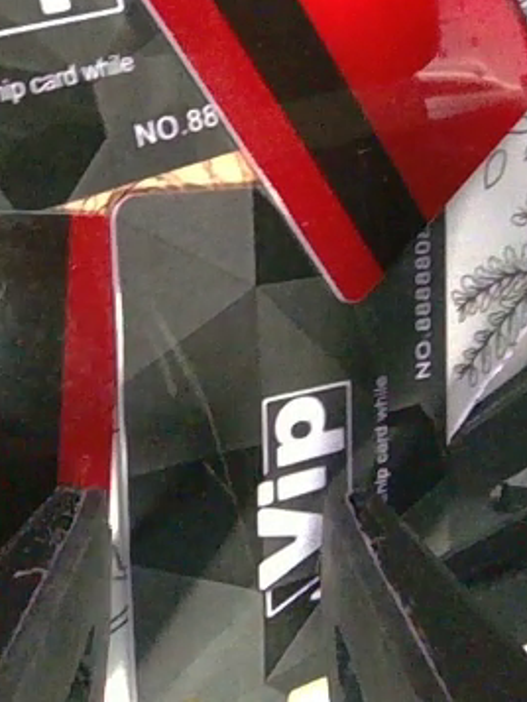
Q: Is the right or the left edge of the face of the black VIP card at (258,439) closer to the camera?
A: The left edge.
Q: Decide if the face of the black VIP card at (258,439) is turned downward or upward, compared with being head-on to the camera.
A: Downward.
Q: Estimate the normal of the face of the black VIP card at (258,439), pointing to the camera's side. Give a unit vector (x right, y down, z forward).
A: (0.58, 0.18, -0.79)
